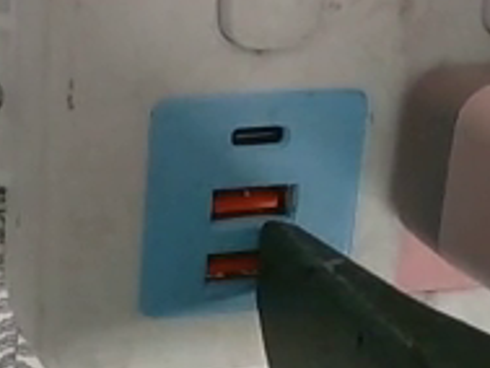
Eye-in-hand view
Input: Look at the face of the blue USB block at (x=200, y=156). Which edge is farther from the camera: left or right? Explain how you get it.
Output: Normal (right, down, forward): x=0.38, y=0.36, z=-0.85
Result: The right edge
